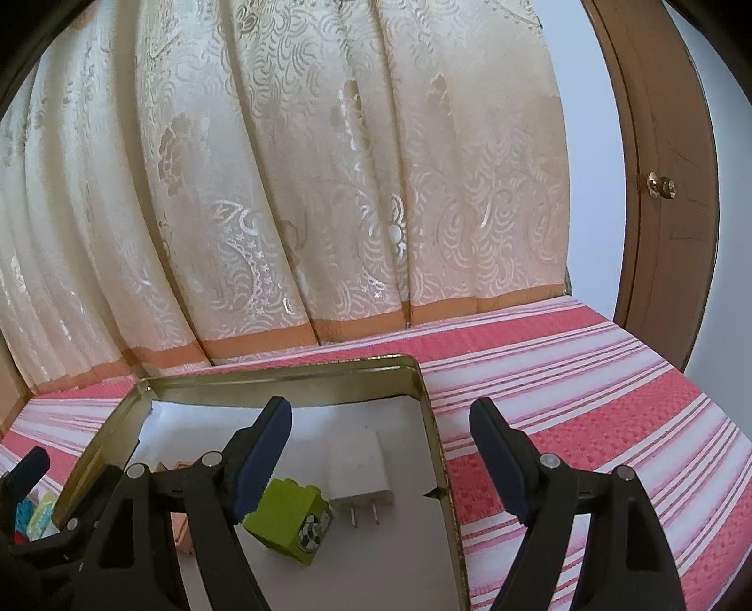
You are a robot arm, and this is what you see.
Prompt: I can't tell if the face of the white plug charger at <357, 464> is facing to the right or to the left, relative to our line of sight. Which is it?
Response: left

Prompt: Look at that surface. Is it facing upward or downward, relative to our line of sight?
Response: up

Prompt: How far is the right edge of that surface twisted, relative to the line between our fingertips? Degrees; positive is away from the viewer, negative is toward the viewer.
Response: -8

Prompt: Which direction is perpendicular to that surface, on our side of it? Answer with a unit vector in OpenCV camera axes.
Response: [-0.14, -0.90, -0.42]

